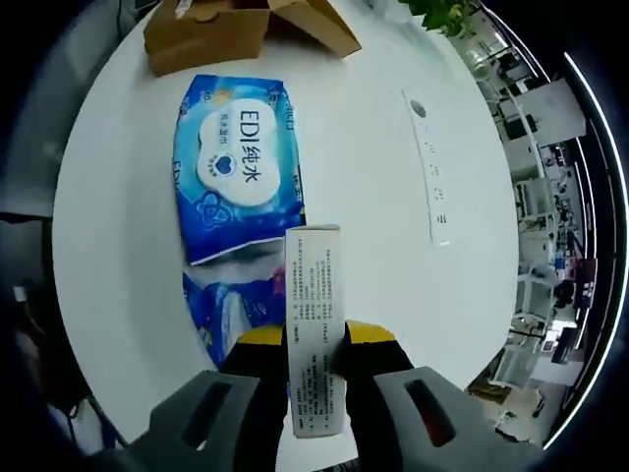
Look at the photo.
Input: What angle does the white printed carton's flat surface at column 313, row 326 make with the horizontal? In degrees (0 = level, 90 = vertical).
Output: 20 degrees.
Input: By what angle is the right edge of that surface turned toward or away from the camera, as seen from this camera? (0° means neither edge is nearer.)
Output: 6 degrees away from the camera.
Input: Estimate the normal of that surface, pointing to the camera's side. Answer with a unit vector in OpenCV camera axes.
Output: x=0.11, y=-0.32, z=-0.94
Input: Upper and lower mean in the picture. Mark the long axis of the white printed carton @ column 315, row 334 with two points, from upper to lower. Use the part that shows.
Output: column 313, row 226 and column 318, row 438
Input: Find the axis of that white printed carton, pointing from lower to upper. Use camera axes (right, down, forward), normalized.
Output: x=-0.02, y=-0.95, z=0.30
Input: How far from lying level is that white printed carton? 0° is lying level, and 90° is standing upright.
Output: 14 degrees.
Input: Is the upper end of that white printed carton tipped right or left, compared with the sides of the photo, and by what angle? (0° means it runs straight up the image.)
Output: 1 degree left.
